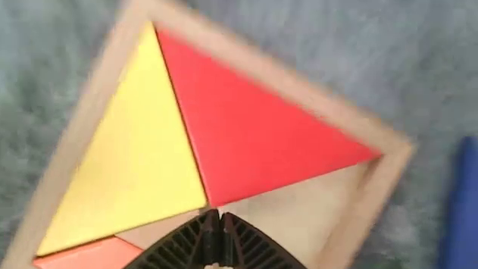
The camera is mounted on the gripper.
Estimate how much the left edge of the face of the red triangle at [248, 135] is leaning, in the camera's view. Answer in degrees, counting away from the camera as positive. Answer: -5
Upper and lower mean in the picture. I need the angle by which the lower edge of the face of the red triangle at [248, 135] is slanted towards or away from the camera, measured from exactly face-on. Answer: 2° towards the camera
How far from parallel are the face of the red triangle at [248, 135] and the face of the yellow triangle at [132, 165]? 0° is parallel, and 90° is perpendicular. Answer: 5°
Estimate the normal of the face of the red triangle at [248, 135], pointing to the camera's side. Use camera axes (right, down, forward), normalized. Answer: (0.06, -0.03, -1.00)
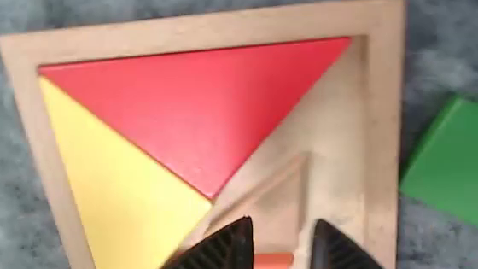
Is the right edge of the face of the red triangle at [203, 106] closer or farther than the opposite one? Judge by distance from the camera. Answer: Closer
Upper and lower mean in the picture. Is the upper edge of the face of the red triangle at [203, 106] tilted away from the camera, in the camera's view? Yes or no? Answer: No
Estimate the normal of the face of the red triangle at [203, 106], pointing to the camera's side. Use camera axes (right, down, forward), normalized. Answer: (-0.17, 0.28, -0.94)
